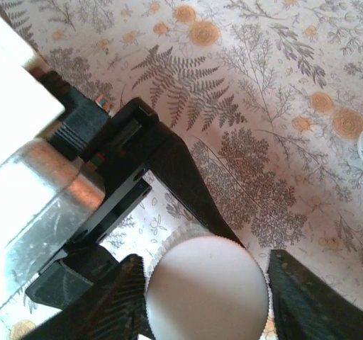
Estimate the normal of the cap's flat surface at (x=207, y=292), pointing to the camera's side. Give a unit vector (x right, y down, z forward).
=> (-0.01, -0.21, -0.98)
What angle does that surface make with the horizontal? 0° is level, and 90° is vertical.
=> 6°
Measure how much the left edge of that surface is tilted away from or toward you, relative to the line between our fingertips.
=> toward me by 4°
